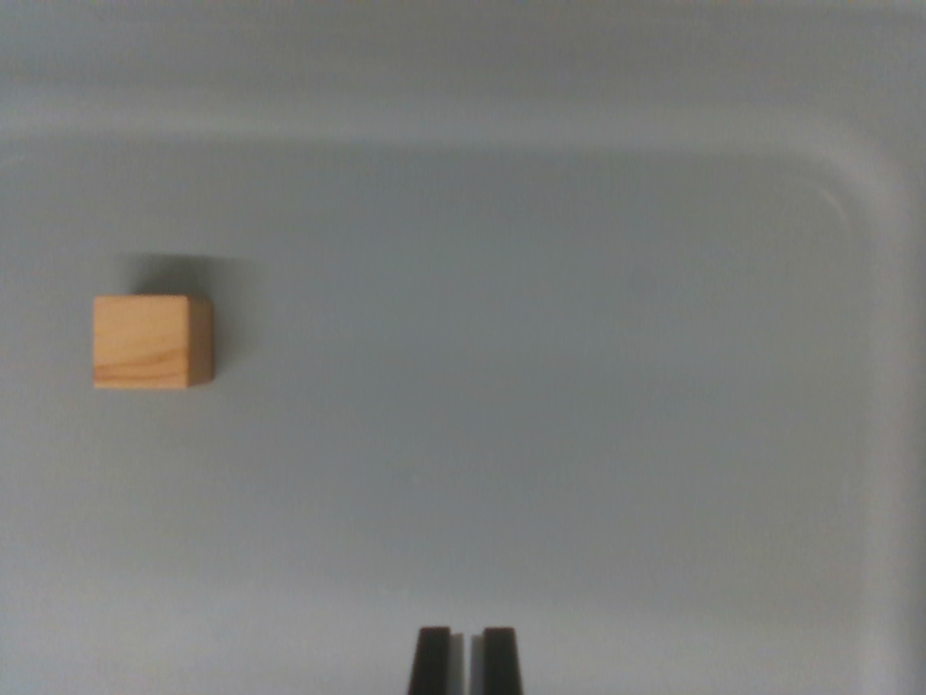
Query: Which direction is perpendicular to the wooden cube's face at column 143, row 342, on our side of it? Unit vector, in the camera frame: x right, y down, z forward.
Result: x=0.01, y=0.00, z=-1.00
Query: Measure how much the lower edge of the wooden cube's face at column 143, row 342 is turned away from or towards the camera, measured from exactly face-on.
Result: 0 degrees
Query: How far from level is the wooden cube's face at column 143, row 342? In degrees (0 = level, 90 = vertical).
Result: 0 degrees
